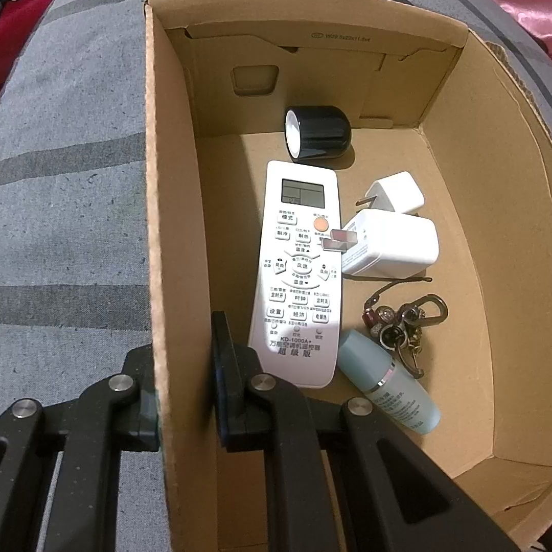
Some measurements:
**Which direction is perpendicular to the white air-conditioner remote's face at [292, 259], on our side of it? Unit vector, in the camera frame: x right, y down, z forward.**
[0.17, -0.36, -0.92]

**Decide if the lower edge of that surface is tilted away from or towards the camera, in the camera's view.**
Towards

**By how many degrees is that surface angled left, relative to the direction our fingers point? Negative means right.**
8

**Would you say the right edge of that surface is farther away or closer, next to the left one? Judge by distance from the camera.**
Farther away

